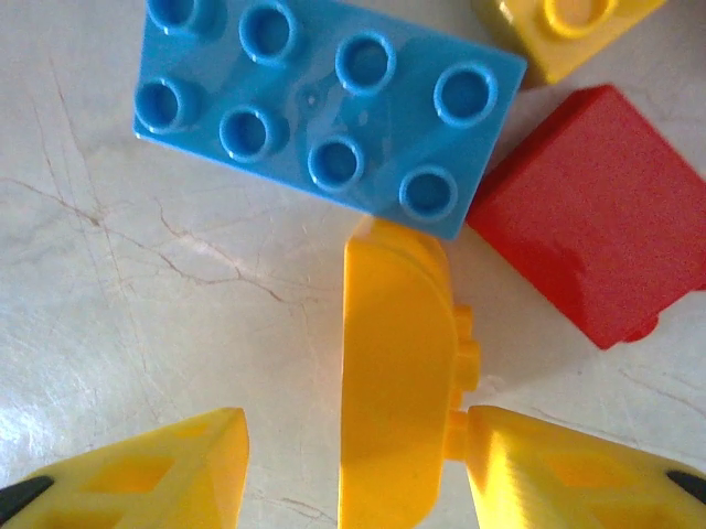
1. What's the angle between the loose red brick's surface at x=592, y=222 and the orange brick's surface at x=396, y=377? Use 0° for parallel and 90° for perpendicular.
2 deg
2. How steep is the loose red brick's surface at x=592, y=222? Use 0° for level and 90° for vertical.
1 deg
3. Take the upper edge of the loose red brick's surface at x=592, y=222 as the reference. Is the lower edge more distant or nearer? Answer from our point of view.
more distant
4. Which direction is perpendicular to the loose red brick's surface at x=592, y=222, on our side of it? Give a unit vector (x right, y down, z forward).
(-0.14, 0.31, -0.94)
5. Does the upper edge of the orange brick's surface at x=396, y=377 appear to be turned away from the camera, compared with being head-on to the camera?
no
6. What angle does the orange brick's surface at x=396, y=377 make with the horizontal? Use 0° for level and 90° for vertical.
3 deg
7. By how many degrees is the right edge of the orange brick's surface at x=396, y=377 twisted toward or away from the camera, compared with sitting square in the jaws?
6 deg toward
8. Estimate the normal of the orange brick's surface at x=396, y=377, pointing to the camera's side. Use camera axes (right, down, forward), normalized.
(-0.11, 0.32, -0.94)
